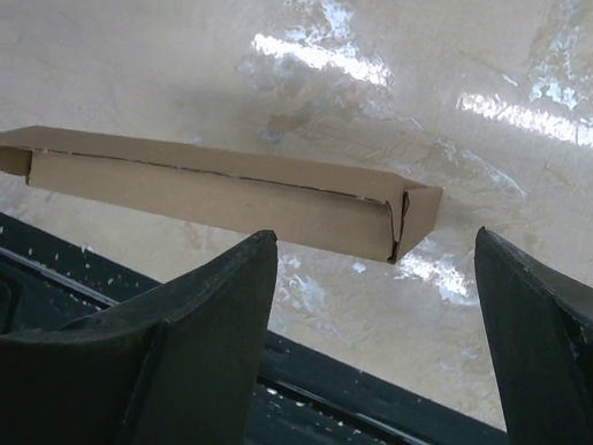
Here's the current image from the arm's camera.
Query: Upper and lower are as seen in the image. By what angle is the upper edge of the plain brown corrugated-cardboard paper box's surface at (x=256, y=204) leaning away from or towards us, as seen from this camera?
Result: 19° towards
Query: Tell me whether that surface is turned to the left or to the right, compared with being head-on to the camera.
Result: left
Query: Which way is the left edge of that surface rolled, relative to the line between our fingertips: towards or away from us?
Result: away
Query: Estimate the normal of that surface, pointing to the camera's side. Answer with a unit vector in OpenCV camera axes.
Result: (-0.41, 0.32, -0.85)
